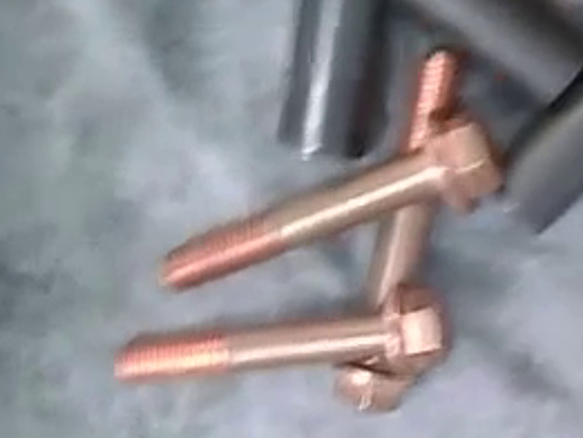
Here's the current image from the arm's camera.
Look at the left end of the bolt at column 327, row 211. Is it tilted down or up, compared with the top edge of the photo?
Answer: Down
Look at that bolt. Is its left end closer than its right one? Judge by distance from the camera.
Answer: No
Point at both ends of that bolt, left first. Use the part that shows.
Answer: column 159, row 273 and column 492, row 149
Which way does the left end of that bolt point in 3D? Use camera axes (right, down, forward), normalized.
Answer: (-0.89, 0.34, 0.31)
